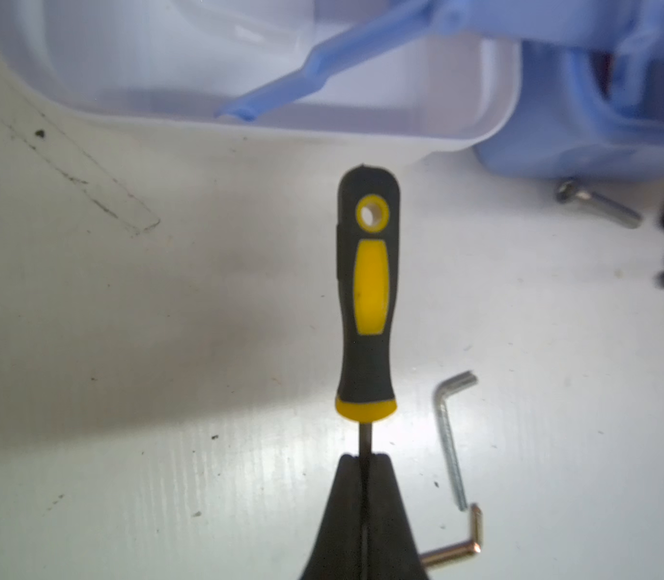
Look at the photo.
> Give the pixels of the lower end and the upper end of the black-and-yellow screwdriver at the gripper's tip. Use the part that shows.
(366, 461) and (367, 166)
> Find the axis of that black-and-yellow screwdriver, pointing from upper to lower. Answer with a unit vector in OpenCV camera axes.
(0.01, 0.99, 0.12)
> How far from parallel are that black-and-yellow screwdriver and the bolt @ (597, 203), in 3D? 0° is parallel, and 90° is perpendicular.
74°
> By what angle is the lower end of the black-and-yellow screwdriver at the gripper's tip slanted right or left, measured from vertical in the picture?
0°
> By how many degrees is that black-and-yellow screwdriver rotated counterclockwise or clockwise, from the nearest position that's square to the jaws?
0°
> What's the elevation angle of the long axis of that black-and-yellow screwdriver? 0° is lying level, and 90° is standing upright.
6°
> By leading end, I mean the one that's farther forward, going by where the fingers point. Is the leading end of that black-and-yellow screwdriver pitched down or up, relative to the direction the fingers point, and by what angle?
up by 70°
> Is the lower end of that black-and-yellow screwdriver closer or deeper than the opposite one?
deeper
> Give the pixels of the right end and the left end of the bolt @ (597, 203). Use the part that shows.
(640, 223) and (558, 185)
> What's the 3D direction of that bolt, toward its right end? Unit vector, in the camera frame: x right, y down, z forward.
(0.95, 0.24, 0.17)
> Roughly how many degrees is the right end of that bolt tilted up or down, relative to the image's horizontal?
down by 25°
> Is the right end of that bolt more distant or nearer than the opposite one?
more distant
